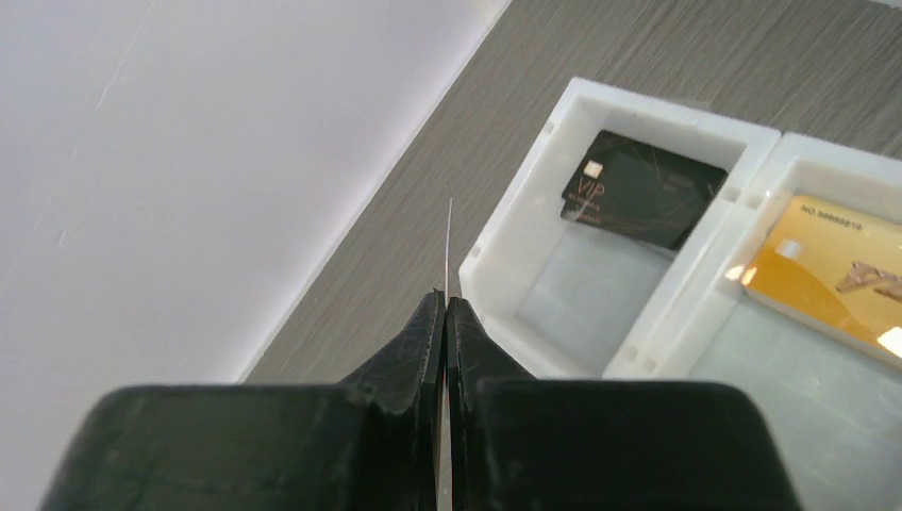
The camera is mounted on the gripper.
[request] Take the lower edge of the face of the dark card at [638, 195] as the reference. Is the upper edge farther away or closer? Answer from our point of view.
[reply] Farther away
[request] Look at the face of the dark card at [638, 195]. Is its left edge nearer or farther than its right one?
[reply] Farther
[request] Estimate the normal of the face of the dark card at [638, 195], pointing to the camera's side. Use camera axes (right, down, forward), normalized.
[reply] (-0.59, -0.26, -0.77)
